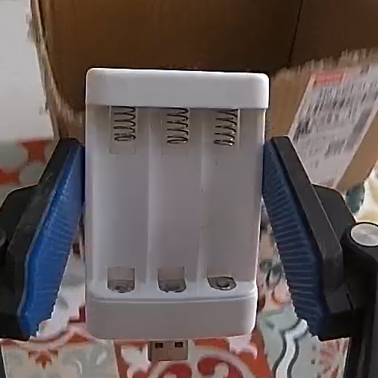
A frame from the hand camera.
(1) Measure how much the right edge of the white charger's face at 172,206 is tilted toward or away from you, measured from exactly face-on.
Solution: Away from me by 2°.
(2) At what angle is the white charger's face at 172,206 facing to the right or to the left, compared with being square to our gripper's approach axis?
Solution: To the right by 1°.
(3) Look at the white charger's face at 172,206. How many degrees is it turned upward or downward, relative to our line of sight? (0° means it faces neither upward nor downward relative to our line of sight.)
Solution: Downward by 2°.
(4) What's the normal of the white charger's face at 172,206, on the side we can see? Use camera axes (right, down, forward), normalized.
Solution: (0.07, 0.00, -1.00)
